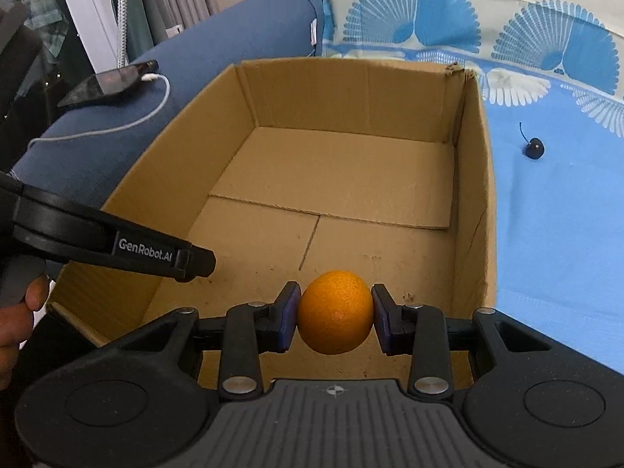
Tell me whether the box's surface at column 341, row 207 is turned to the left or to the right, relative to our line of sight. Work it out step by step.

Normal (right, down, forward): (-0.19, -0.57, -0.80)
Result: left

